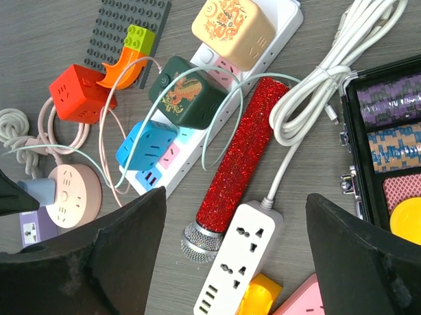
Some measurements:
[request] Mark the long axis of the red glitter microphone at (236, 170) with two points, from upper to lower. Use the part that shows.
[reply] (275, 80) and (195, 262)
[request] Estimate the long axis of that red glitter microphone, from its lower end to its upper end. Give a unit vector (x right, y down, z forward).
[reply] [0.38, -0.91, -0.16]
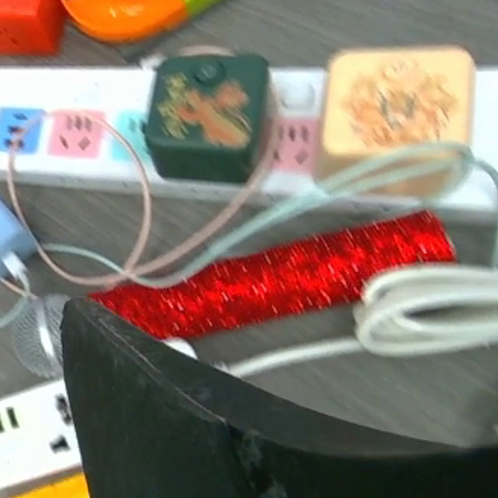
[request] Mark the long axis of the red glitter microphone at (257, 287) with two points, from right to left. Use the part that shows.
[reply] (446, 236) and (101, 329)
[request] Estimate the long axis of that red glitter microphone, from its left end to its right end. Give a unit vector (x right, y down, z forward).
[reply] [0.95, -0.31, 0.08]
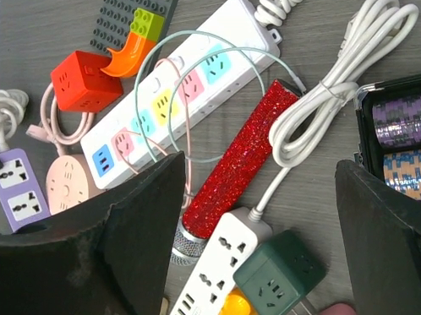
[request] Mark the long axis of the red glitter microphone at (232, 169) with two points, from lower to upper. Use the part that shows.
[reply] (174, 263) and (286, 83)
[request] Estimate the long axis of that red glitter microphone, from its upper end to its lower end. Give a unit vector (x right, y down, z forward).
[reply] [-0.47, 0.80, 0.38]
